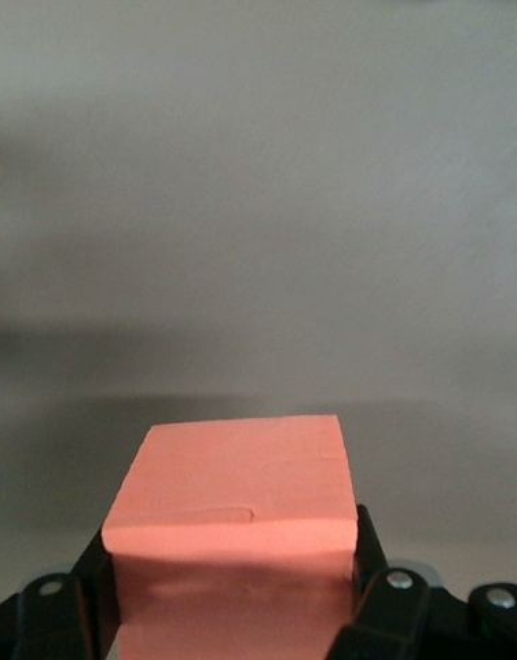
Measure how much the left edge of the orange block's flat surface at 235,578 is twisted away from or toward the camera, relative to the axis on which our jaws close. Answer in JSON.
{"direction": "away", "degrees": 1}
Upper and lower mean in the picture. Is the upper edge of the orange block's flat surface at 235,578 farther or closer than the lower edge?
closer
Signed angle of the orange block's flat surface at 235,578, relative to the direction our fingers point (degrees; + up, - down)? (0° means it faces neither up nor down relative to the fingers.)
-9
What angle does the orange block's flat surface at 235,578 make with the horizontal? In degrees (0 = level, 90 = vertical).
8 degrees
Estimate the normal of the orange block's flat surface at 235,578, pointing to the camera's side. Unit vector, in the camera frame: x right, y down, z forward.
(-0.04, 0.27, -0.96)
